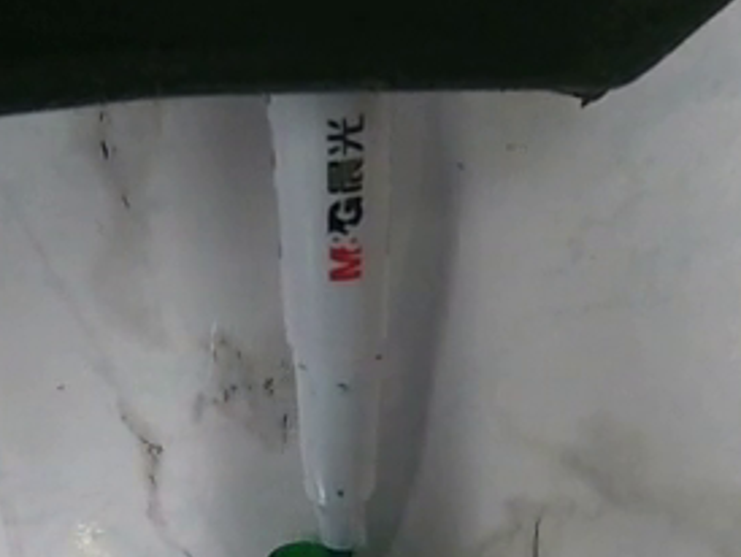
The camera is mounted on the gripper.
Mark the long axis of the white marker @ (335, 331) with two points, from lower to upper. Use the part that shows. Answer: (341, 550) and (328, 95)
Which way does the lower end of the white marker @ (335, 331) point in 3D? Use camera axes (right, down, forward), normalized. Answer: (0.00, 0.82, 0.58)
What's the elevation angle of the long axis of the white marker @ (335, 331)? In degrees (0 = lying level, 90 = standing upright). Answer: 20°
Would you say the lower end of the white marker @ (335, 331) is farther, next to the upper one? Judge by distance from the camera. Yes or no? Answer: yes
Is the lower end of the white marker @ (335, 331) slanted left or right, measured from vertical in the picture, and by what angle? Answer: 2° right
